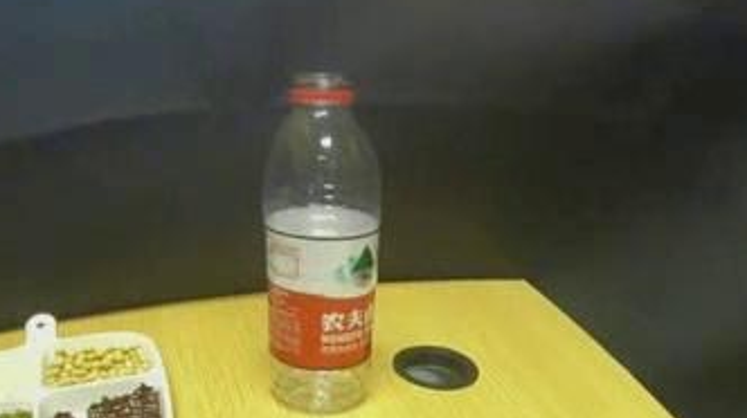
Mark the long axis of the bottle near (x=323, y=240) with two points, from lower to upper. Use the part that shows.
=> (x=317, y=412) and (x=323, y=72)
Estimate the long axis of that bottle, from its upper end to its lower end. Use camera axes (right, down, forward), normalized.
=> [-0.06, 0.99, 0.10]
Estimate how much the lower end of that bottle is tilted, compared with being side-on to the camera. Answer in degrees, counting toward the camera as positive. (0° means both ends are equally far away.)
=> -9
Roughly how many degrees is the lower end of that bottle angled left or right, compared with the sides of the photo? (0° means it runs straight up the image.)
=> 1 degree left
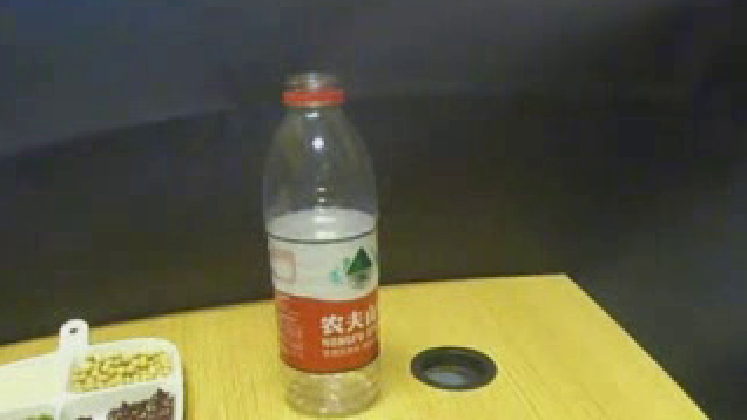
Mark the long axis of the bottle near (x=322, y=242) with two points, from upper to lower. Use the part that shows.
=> (x=304, y=73) and (x=337, y=414)
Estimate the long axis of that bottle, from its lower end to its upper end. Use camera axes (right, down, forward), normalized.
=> [-0.05, -0.99, -0.10]
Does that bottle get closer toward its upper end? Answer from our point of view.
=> yep
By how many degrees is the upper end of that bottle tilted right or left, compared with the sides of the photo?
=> 5 degrees left
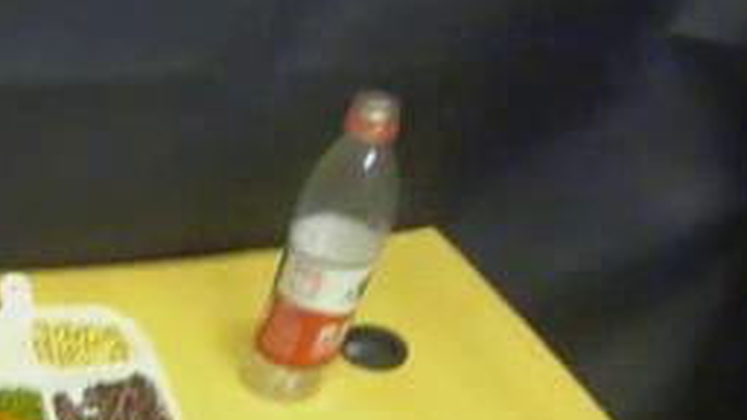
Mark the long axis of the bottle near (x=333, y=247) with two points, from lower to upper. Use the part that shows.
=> (x=273, y=398) and (x=378, y=93)
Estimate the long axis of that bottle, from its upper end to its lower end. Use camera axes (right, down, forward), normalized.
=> [-0.26, 0.92, 0.28]
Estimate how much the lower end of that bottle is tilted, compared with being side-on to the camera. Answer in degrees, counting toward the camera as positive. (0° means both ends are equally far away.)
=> -20
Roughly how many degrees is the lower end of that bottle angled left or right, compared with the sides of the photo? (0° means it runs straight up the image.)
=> 19 degrees left
